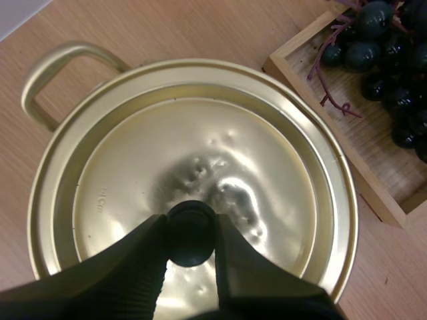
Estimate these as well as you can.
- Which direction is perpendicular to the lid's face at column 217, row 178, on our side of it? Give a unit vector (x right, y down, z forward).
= [-0.01, 0.04, -1.00]
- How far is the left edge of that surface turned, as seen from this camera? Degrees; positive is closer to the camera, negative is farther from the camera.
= 1
